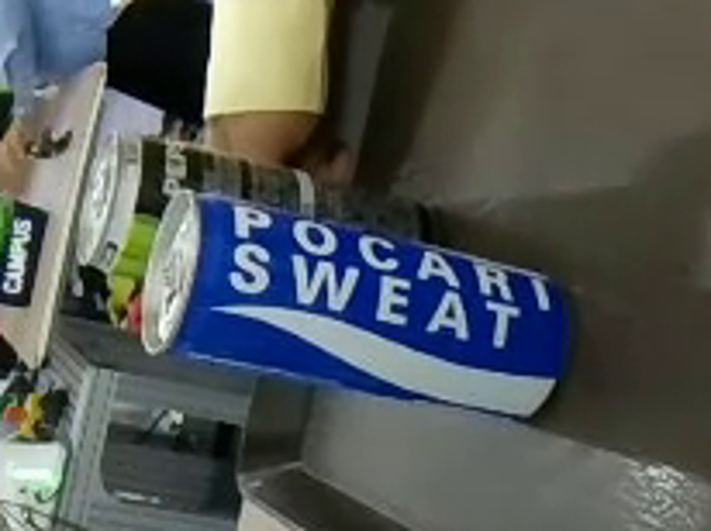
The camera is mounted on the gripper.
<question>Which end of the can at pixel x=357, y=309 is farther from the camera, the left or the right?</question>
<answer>The right end</answer>
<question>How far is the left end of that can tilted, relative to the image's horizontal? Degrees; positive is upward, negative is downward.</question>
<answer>14</answer>
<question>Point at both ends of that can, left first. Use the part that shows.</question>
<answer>x=149, y=259 and x=564, y=364</answer>
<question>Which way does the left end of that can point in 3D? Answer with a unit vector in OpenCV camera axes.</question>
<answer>x=-0.92, y=-0.25, z=-0.31</answer>
